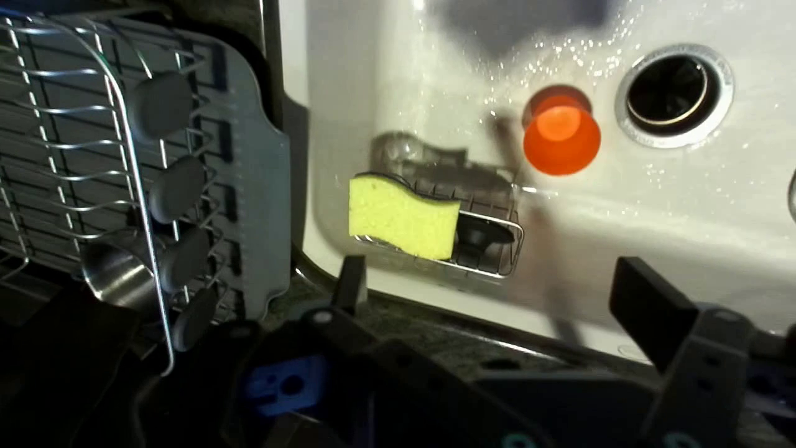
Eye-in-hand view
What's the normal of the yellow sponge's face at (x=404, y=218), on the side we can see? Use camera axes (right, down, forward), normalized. x=-0.26, y=0.49, z=-0.83
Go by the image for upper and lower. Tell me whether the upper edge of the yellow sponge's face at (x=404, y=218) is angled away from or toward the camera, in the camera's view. toward
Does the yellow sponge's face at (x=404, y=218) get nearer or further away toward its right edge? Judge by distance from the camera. nearer
